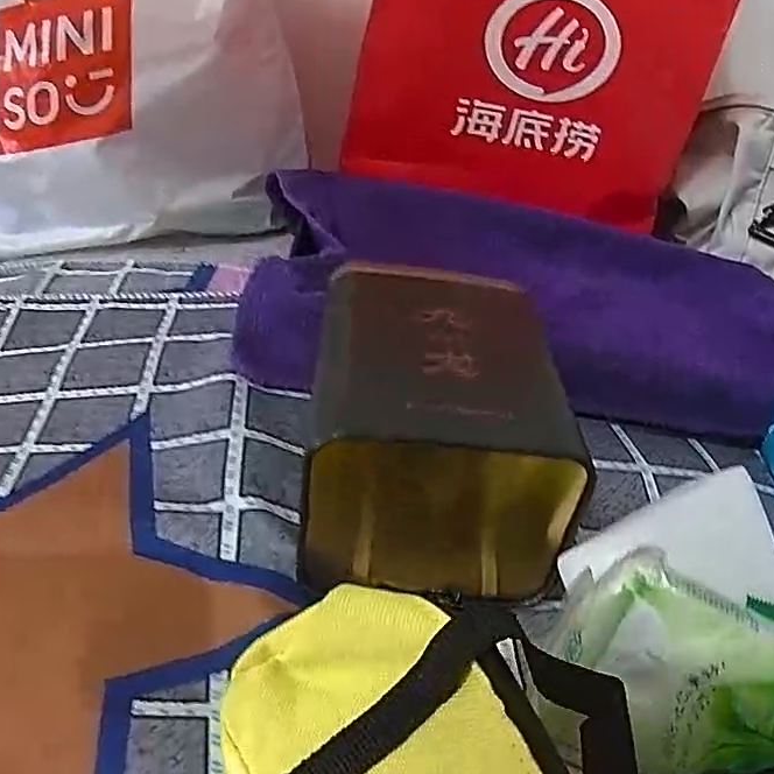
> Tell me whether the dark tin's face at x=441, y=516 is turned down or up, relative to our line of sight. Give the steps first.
Normal (right, down, forward): x=0.02, y=0.53, z=-0.85
Result: Down.
